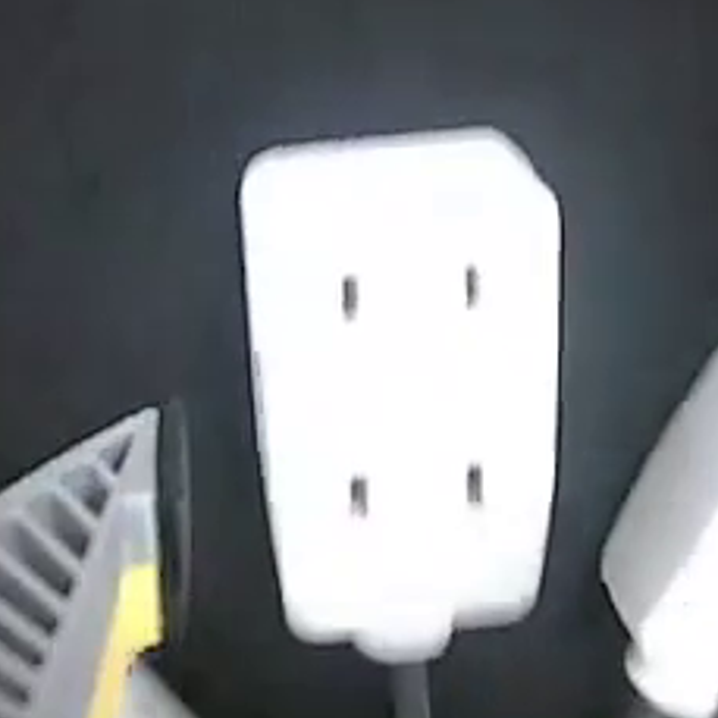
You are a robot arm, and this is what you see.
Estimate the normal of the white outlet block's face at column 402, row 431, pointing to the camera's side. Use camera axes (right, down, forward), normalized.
(0.17, 0.46, -0.87)
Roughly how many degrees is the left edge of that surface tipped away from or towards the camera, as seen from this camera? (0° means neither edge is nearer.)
13° towards the camera
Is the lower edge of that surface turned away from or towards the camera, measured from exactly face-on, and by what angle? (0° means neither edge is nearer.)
31° away from the camera
